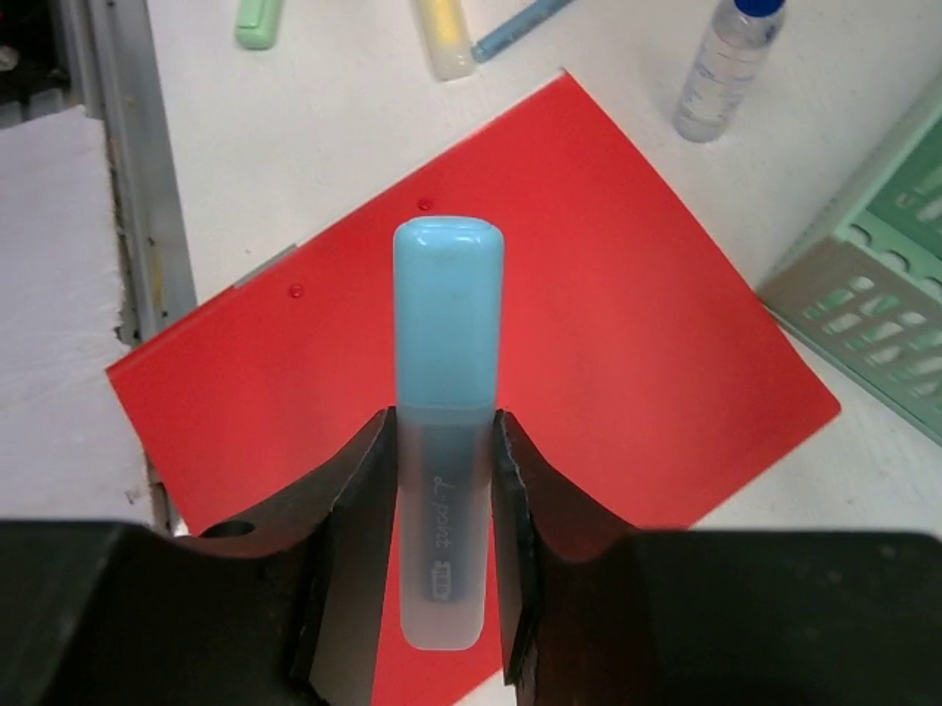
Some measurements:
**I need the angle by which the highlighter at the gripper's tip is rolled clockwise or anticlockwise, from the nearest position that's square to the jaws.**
clockwise by 2°

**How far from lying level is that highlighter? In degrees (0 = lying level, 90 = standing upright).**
34°

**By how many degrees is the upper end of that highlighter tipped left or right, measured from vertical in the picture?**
right by 1°

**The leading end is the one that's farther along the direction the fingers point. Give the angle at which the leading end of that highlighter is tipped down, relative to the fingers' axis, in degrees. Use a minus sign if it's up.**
-61

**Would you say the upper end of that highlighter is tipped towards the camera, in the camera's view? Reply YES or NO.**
YES

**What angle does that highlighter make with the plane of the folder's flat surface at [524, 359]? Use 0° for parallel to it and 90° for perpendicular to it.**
31°

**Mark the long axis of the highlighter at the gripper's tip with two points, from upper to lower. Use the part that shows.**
[450, 217] and [439, 650]

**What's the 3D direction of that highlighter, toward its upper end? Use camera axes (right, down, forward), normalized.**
x=0.04, y=-0.93, z=-0.35

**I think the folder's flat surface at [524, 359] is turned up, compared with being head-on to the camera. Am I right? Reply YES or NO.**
YES

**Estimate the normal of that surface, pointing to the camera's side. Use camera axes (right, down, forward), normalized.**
x=-0.05, y=-0.18, z=-0.98

